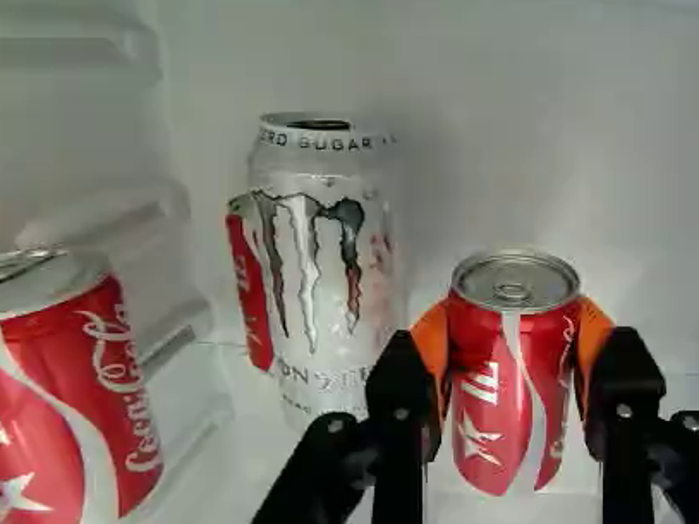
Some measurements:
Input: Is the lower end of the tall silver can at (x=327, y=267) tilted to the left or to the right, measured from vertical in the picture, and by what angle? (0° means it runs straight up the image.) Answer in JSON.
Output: {"direction": "right", "degrees": 2}
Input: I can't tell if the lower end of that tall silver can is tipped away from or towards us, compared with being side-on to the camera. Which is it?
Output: Away
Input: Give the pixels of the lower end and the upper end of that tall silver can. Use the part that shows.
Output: (x=333, y=422) and (x=322, y=115)
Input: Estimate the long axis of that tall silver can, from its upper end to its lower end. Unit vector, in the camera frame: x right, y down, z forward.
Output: (0.02, 0.91, 0.41)
